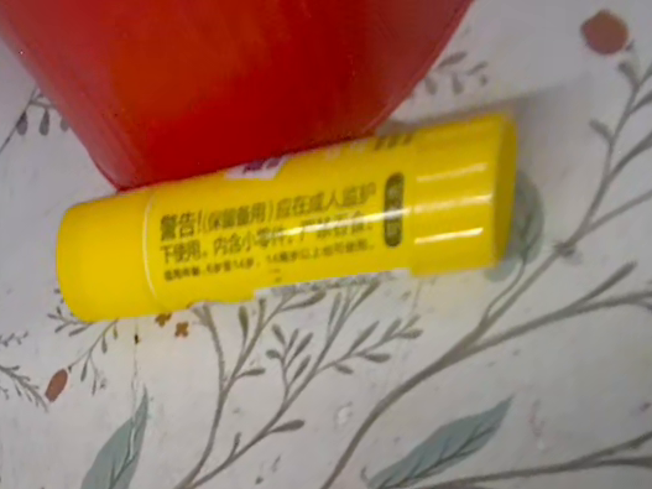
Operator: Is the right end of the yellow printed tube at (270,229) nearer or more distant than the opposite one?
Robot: nearer
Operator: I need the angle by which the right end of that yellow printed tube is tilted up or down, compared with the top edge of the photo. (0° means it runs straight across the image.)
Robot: 11° up
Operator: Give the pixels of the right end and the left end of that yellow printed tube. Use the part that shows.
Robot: (514,181) and (58,270)
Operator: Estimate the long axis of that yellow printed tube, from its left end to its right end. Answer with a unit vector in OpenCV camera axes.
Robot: (0.95, -0.08, -0.29)
